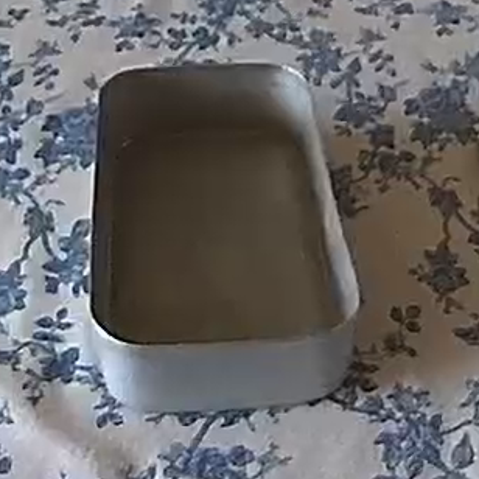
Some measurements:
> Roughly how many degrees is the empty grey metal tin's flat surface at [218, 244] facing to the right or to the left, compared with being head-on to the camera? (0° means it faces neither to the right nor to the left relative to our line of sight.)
To the right by 1°
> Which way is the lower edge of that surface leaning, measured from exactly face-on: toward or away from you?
Toward me
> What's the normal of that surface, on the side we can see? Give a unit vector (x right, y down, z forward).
x=0.02, y=-0.68, z=-0.74
